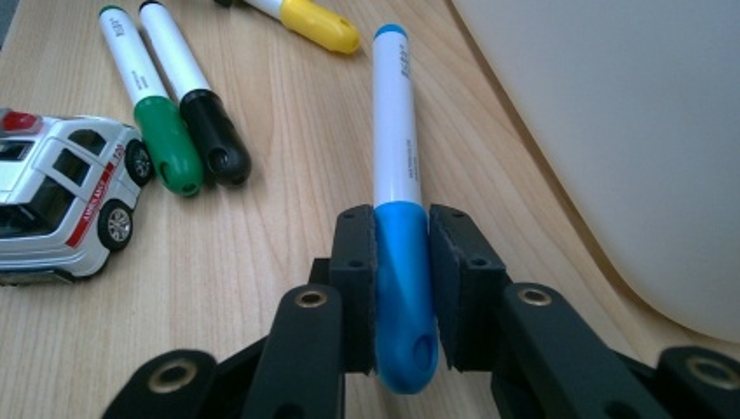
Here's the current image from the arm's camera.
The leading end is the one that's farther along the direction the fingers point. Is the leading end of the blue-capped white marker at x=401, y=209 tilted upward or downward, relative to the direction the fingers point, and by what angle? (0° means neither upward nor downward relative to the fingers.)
42° up
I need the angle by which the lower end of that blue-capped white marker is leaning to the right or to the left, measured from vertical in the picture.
3° right
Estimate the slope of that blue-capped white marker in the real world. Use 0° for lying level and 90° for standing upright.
3°
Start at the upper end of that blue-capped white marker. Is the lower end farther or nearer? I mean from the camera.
nearer
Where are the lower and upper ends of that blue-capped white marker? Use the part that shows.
x=410, y=393 and x=391, y=24
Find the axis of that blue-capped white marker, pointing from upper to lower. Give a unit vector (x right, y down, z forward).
x=0.00, y=0.87, z=-0.50
